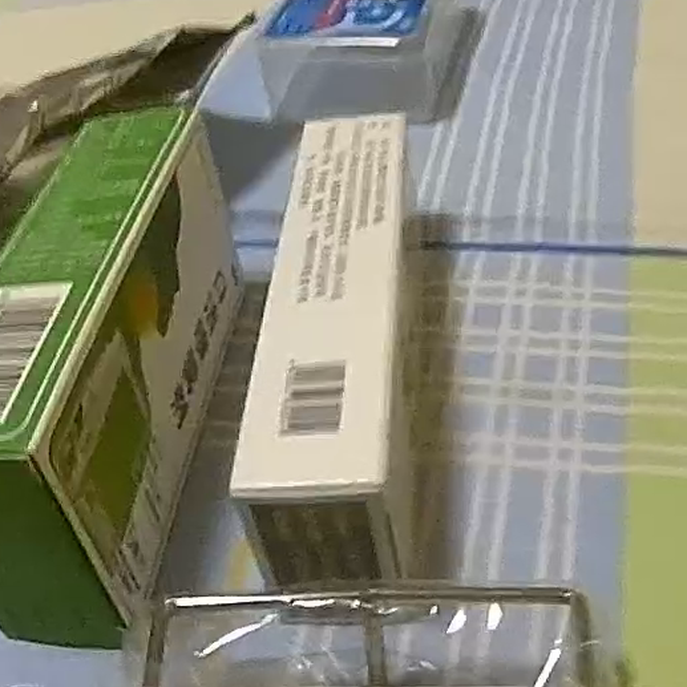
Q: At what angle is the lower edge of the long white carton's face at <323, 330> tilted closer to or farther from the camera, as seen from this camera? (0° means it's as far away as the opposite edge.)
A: 50° closer to the camera.
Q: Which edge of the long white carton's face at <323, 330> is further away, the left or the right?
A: The left edge.
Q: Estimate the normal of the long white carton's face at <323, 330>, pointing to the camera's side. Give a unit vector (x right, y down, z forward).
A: x=-0.15, y=-0.75, z=-0.65
